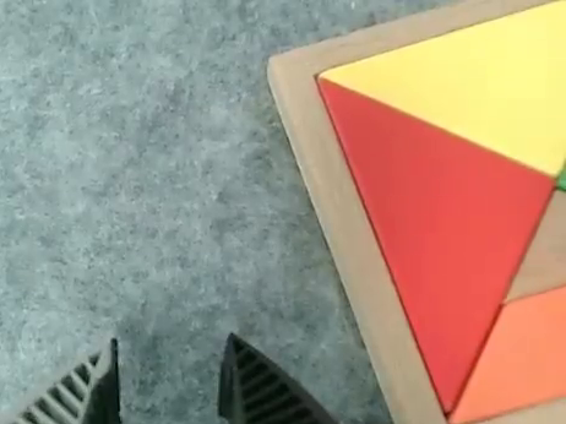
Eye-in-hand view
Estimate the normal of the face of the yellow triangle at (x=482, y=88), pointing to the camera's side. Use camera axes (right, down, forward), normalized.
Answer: (0.18, -0.26, -0.95)
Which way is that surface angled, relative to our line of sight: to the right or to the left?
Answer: To the right
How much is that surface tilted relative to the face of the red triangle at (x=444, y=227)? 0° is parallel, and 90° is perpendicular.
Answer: 0°
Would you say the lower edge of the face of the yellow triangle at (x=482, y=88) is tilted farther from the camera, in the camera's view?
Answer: No
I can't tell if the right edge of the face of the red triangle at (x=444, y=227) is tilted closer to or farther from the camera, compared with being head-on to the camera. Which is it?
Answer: Farther from the camera
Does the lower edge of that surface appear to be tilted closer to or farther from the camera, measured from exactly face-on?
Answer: Closer to the camera
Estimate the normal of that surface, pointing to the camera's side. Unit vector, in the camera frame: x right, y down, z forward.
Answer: (0.18, -0.26, -0.95)
